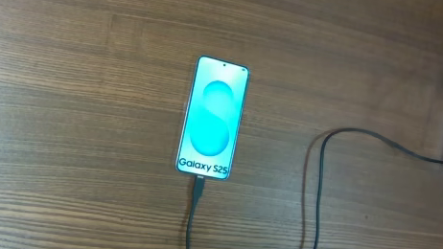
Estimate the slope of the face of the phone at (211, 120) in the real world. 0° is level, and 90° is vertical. 4°
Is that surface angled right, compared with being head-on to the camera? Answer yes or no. yes
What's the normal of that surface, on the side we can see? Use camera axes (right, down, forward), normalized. [0.34, -0.05, -0.94]
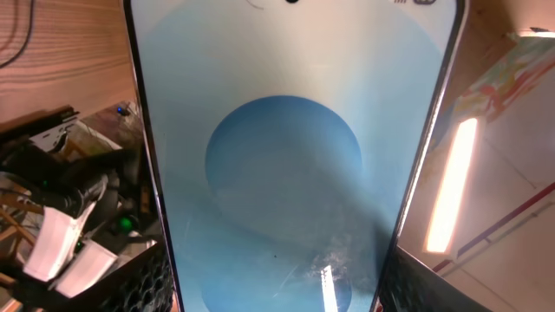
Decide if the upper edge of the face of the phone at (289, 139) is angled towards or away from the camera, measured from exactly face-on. towards the camera
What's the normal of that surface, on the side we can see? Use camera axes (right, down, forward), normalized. [-0.03, 0.43, -0.90]
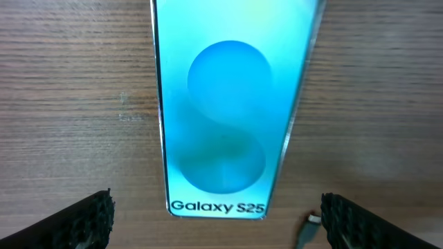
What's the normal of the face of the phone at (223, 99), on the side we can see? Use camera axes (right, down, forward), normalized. [0.04, 0.50, -0.87]
